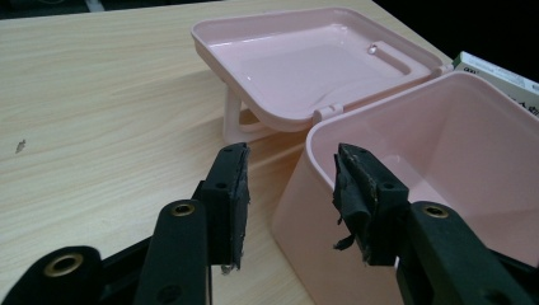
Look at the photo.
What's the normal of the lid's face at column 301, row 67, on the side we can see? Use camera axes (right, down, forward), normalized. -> (0.15, -0.67, -0.73)
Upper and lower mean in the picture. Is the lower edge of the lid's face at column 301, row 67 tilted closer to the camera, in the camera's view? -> Yes.
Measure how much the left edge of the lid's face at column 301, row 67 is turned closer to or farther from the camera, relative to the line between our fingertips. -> Closer by 9 degrees.
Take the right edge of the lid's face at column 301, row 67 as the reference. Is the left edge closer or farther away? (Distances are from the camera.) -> Closer.
